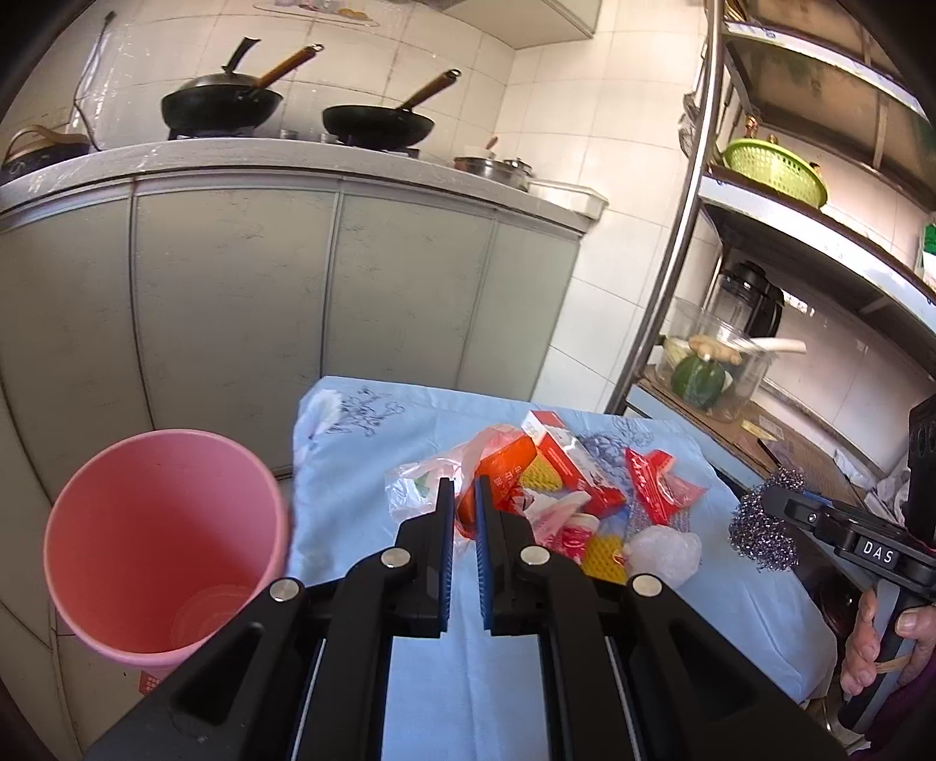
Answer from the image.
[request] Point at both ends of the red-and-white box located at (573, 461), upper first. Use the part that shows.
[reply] (530, 411) and (614, 512)
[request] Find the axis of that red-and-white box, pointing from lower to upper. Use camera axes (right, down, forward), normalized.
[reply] [-0.43, -0.56, 0.71]
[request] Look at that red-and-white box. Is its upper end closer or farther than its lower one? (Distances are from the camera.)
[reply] Farther.
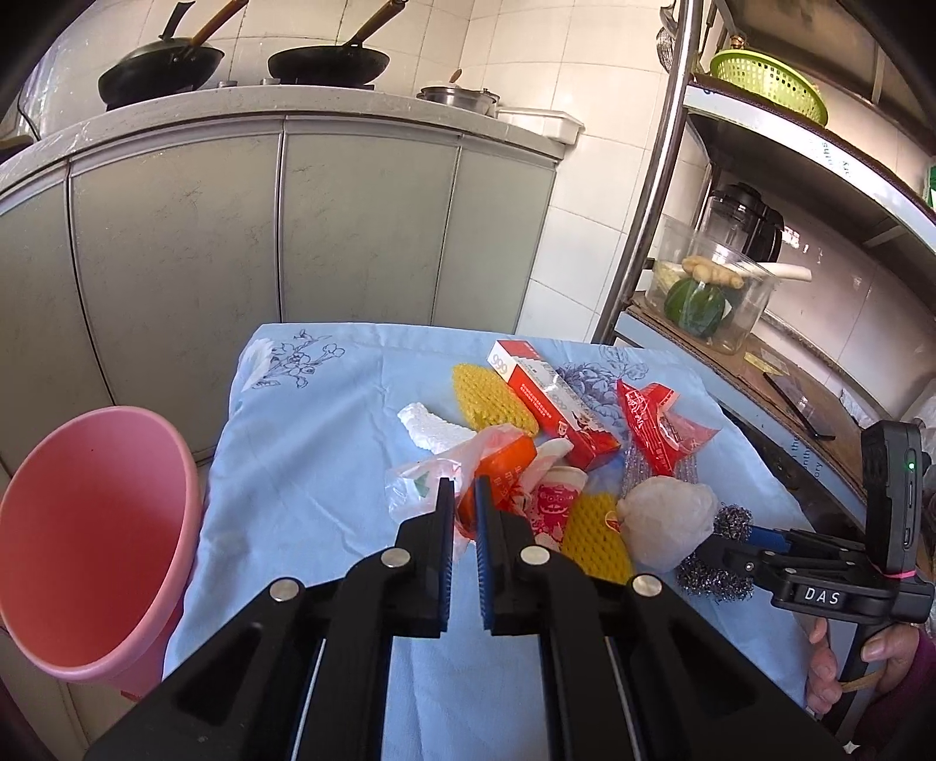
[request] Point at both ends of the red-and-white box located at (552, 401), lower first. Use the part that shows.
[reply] (605, 463) and (497, 340)
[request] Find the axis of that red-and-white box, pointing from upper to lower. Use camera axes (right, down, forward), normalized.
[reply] [0.49, 0.65, -0.59]
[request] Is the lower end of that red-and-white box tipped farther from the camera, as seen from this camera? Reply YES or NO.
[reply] NO
